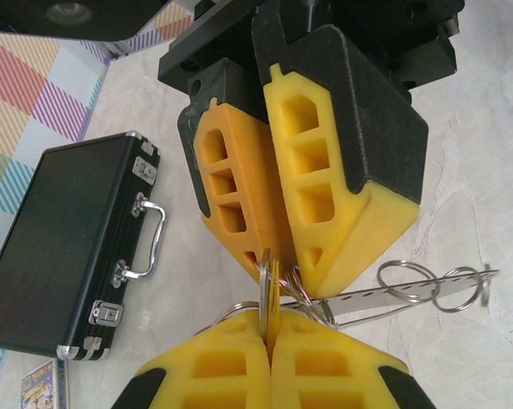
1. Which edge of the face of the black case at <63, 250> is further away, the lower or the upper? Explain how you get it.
Normal (right, down, forward): x=-0.41, y=-0.40, z=-0.82
Result: the upper edge
